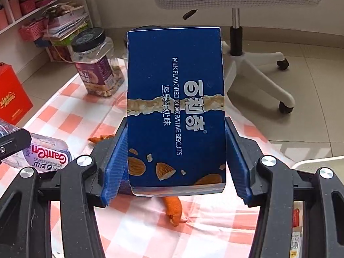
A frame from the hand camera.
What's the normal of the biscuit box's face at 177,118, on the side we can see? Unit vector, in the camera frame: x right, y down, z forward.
(-0.05, 0.12, -0.99)
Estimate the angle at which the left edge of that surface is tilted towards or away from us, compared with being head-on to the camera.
away from us by 2 deg
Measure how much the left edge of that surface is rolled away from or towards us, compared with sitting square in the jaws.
away from us by 2 deg
